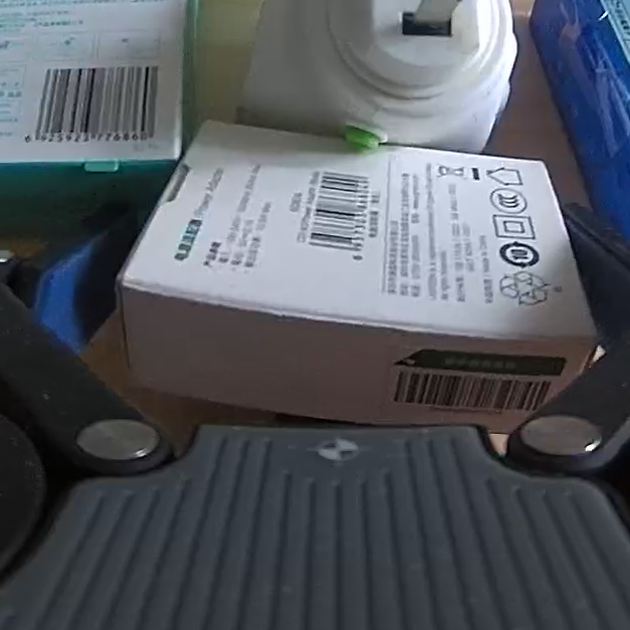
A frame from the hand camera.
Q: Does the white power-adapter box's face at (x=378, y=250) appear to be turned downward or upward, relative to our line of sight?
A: up
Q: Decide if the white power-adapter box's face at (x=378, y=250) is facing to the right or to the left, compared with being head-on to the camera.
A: right
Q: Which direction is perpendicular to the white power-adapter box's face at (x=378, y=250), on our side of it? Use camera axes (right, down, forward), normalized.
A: [0.08, -0.70, -0.71]
